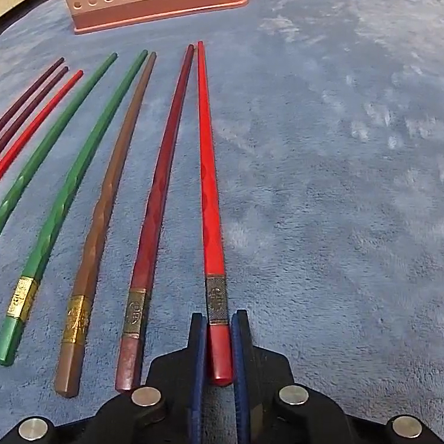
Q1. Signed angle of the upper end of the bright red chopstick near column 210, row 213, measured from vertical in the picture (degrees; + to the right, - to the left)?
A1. -4

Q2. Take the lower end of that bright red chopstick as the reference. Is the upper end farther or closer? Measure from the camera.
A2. Farther

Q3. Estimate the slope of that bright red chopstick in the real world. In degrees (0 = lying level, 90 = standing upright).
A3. 0°

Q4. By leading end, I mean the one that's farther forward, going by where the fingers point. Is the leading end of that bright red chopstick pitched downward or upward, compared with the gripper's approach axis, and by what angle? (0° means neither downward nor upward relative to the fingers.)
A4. Up by 39°

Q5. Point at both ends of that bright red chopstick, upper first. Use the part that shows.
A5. column 200, row 41 and column 222, row 385

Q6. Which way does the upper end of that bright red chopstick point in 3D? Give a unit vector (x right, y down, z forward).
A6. x=-0.07, y=-0.79, z=0.62

